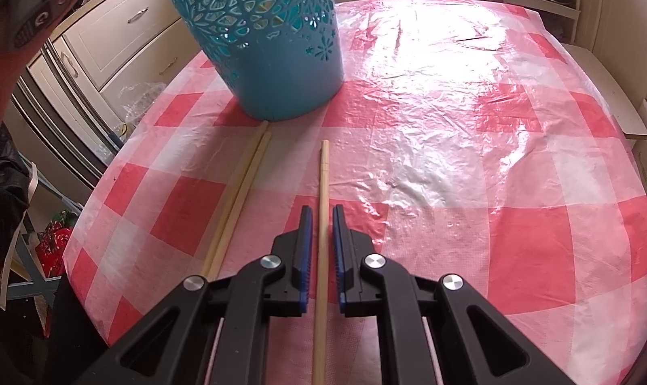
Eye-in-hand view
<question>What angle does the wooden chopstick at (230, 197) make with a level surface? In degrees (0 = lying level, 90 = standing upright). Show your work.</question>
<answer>Ends: upper (263, 119); lower (202, 276)
Axis, lower to upper (right, down, forward): [0.17, -0.86, 0.49]
Up: [-0.24, -0.50, -0.83]
Result: 1 degree.</answer>
